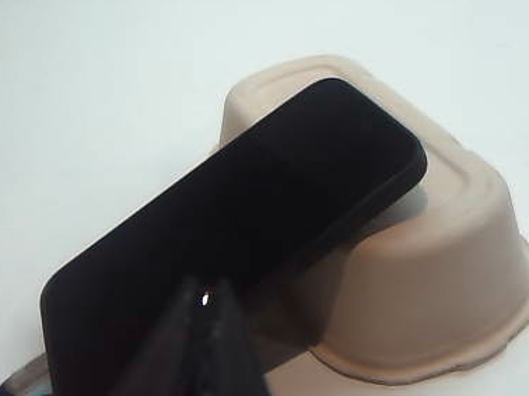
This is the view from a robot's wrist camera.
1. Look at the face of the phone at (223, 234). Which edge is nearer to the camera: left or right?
Right.
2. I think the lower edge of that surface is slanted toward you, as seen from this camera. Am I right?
Yes.
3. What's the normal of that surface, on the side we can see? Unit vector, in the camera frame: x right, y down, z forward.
x=-0.38, y=-0.53, z=-0.76
